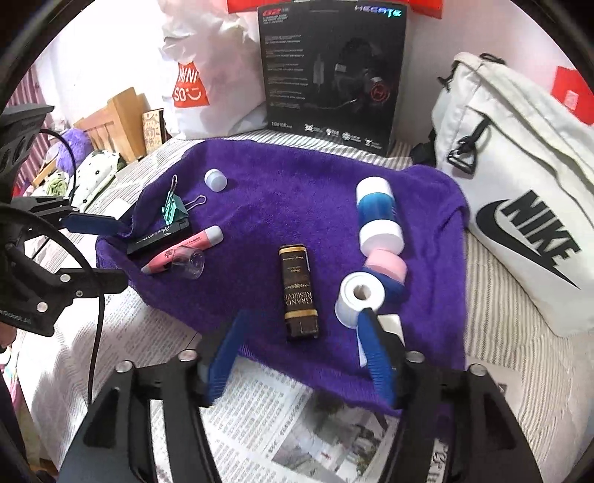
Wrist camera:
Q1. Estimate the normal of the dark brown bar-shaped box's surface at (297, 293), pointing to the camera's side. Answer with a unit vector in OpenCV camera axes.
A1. x=-0.05, y=-0.62, z=-0.78

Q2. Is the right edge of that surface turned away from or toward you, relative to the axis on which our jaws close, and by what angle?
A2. toward me by 2°

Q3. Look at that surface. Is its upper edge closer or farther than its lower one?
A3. farther

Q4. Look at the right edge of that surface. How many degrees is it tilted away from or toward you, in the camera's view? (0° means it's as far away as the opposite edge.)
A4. toward me by 3°

